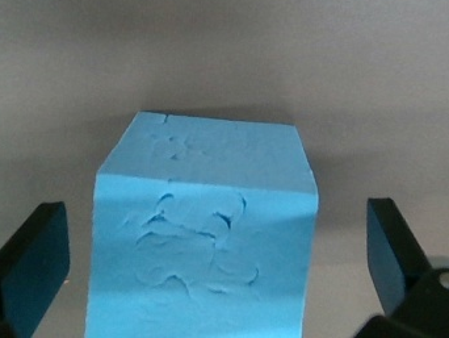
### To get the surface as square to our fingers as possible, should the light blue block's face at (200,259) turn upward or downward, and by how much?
turn it downward by 2 deg

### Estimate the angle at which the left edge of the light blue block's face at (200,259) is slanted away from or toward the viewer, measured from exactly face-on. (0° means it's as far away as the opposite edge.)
away from the viewer by 4 deg

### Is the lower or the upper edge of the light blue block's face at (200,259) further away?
the lower edge

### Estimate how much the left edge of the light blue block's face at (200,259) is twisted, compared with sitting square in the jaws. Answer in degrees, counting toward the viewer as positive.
1

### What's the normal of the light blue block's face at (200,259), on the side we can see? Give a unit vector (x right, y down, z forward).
x=-0.03, y=0.34, z=-0.94

